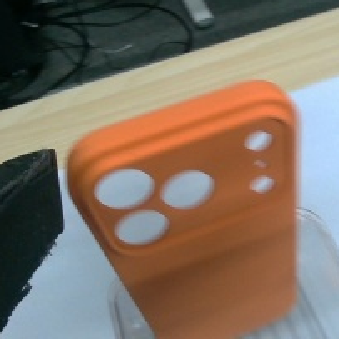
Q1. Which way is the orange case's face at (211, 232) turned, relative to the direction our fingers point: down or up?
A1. Down.

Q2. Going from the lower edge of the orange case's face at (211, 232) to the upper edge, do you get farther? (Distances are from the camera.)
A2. No.

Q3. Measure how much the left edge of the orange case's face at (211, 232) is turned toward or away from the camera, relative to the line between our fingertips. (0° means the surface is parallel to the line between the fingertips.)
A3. Toward by 17°.

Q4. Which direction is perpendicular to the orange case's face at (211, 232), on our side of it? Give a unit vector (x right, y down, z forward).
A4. [0.22, 0.65, -0.73]

